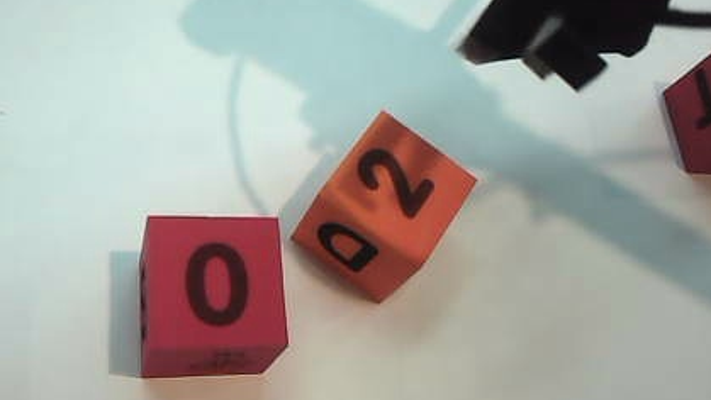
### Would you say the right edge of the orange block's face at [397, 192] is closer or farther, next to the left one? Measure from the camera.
farther

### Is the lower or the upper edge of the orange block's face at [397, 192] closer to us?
lower

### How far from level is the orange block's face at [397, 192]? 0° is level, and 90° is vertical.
3 degrees

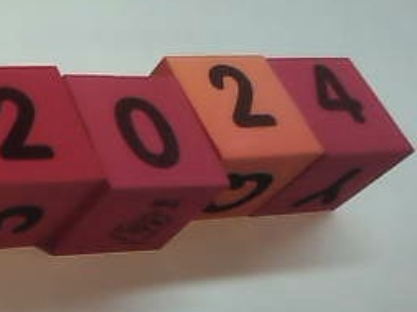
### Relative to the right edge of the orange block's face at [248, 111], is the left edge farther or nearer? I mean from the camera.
nearer

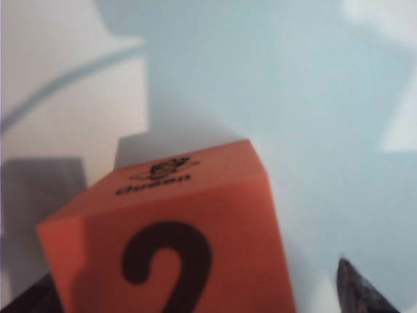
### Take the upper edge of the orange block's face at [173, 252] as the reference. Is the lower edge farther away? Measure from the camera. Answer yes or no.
yes

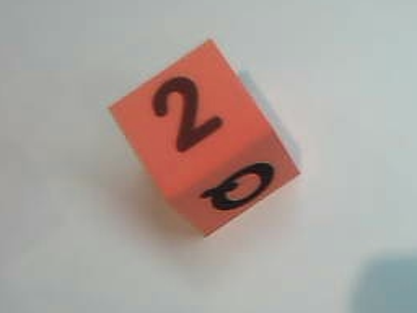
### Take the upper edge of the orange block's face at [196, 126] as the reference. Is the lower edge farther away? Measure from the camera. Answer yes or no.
no

